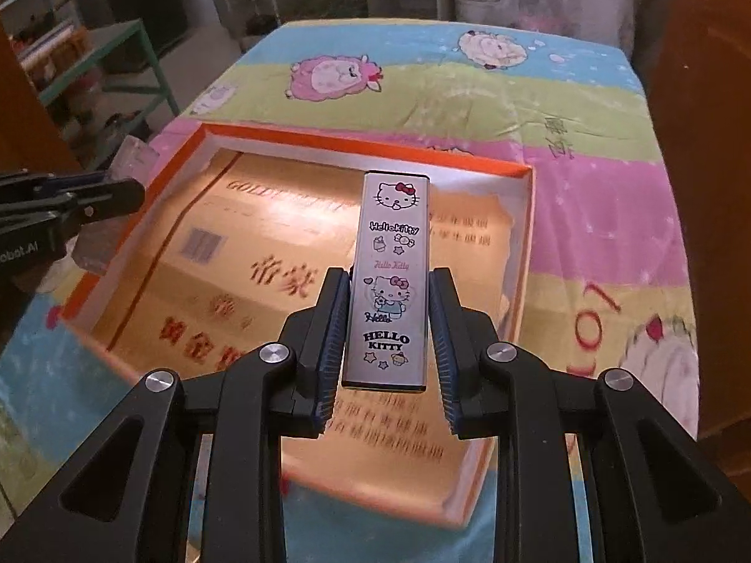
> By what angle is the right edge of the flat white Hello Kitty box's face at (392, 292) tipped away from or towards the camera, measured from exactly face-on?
2 deg towards the camera
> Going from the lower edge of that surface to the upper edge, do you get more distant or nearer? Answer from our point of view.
more distant
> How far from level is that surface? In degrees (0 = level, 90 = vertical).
9 deg
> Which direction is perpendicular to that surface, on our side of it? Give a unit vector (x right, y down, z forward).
(-0.06, -0.36, -0.93)
